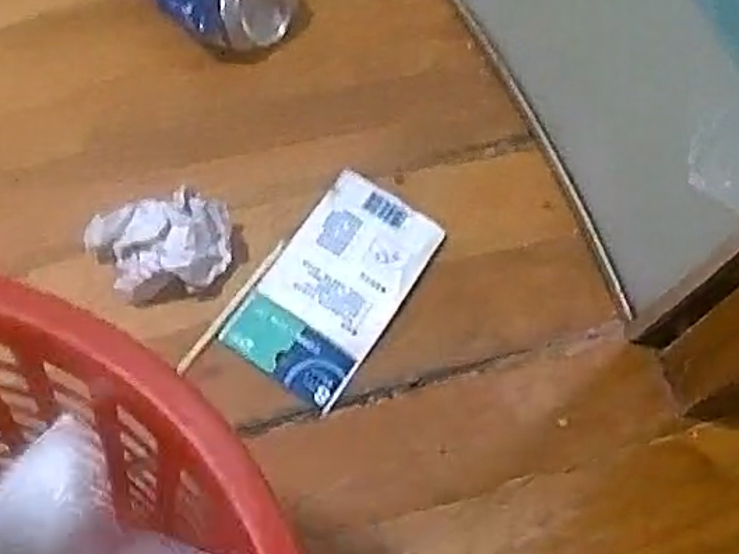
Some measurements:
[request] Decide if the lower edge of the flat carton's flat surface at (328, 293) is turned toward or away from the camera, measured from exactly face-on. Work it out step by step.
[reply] Normal (right, down, forward): [0.17, -0.41, -0.89]
Result: Toward the camera.
